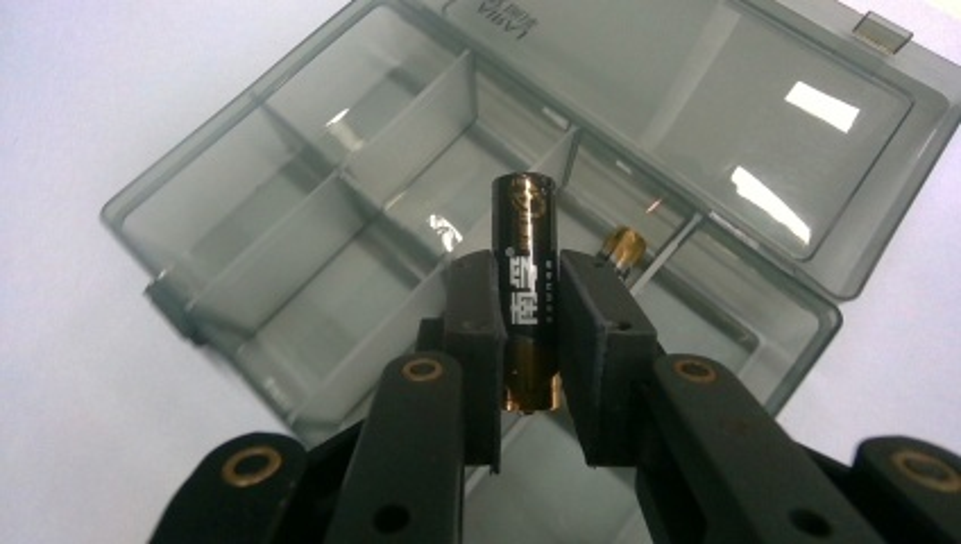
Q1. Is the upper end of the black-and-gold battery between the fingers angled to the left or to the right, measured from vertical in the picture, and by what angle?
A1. to the left by 3°

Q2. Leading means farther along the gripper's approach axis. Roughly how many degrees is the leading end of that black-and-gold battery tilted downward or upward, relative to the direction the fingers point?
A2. upward by 71°

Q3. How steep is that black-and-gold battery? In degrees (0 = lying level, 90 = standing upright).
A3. 16°

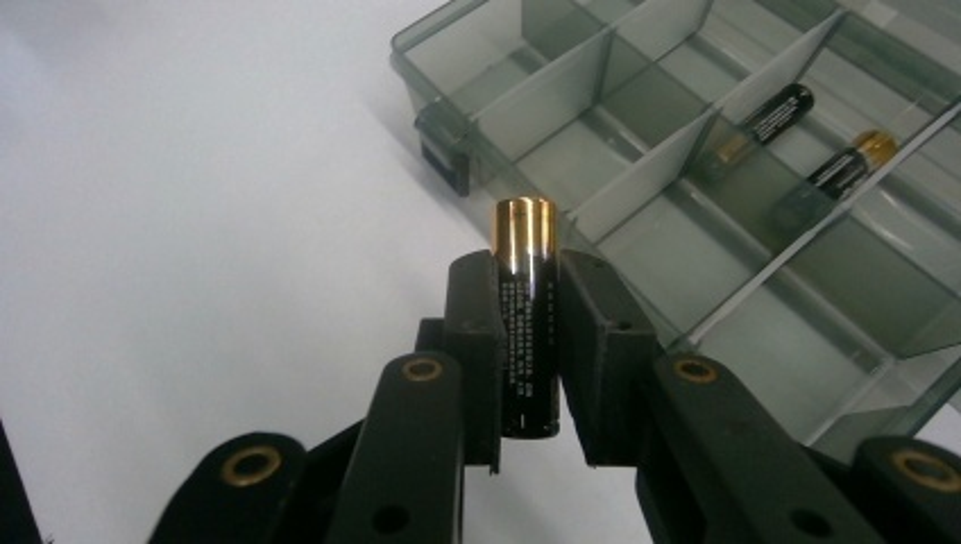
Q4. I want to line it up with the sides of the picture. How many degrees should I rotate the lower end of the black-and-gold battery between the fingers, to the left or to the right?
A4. turn it to the left by 2°

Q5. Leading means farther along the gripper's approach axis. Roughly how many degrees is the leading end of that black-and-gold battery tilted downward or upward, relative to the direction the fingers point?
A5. upward by 64°

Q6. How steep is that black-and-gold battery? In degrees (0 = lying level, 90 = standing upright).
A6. 13°

